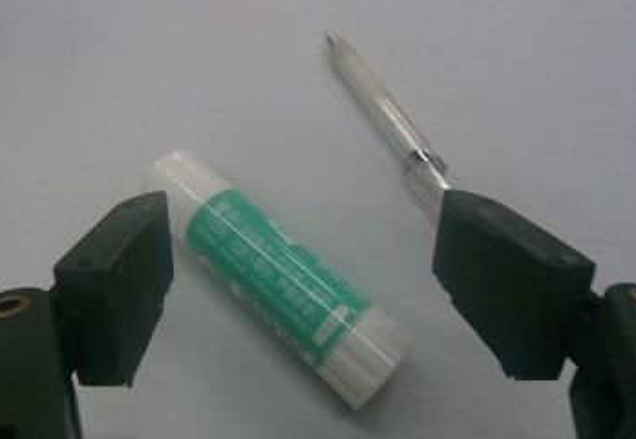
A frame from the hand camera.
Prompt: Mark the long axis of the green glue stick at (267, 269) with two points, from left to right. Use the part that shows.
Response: (156, 163) and (385, 381)

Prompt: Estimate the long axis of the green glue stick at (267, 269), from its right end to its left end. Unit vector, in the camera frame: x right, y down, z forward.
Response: x=-0.73, y=-0.61, z=0.31

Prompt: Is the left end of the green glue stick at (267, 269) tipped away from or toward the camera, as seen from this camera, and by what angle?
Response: 22 deg away

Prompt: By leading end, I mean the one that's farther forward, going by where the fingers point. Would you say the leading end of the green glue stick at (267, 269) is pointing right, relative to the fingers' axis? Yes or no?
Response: no

